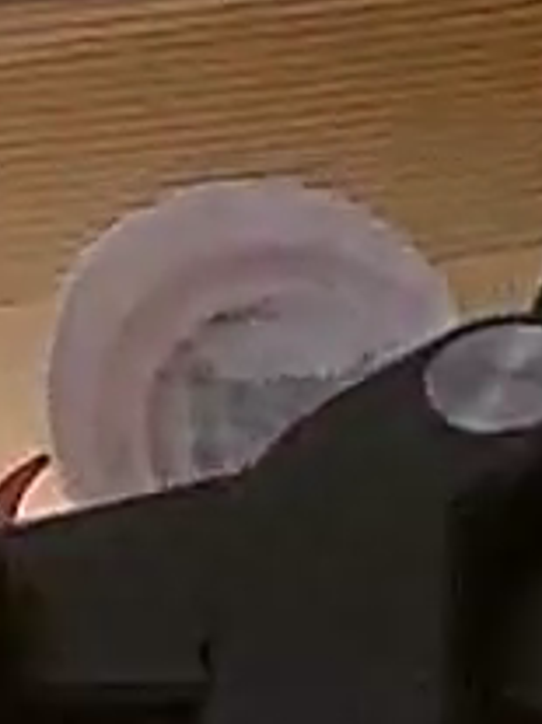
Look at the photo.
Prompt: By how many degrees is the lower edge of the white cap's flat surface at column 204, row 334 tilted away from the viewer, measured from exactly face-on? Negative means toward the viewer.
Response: -10

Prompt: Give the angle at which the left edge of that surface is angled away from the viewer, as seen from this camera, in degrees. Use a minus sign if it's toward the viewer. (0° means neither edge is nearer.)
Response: 12

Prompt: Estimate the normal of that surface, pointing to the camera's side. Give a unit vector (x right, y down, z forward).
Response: x=-0.18, y=-0.16, z=-0.97

